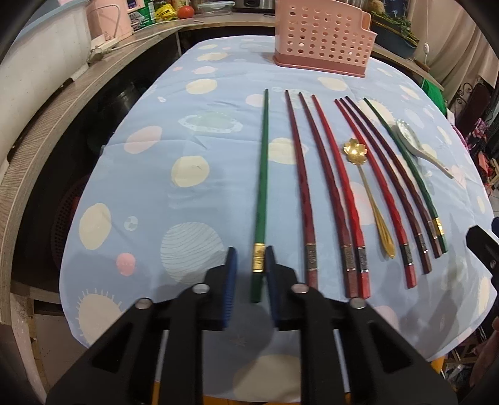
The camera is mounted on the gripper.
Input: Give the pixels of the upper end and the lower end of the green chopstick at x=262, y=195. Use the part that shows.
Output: x=266, y=88 and x=254, y=303
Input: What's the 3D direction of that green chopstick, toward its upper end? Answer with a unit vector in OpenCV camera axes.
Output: x=0.08, y=-0.89, z=0.46
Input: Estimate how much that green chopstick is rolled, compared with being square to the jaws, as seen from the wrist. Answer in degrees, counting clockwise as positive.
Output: 6
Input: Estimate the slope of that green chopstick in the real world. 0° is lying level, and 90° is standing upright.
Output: 0 degrees
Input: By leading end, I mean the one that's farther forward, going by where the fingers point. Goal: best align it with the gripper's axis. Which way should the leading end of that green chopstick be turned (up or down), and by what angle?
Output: turn it down by 47 degrees
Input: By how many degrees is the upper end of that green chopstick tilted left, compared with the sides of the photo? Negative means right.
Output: -3
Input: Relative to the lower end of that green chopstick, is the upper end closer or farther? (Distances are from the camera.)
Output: farther
